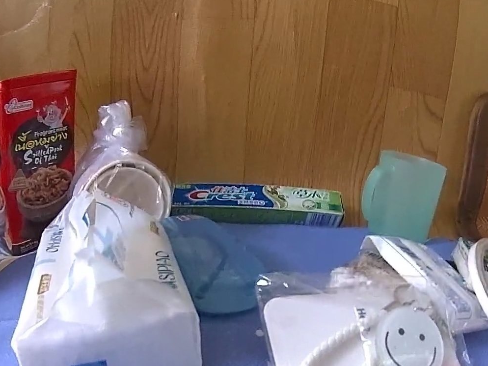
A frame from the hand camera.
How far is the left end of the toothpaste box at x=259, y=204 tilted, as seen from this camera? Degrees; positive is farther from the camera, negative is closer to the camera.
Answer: -3
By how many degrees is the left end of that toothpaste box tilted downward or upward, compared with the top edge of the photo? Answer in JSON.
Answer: {"direction": "up", "degrees": 4}
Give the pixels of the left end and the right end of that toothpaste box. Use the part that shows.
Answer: x=173, y=200 and x=344, y=213
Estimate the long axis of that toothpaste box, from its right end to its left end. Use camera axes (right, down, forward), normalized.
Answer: (-1.00, -0.08, 0.00)
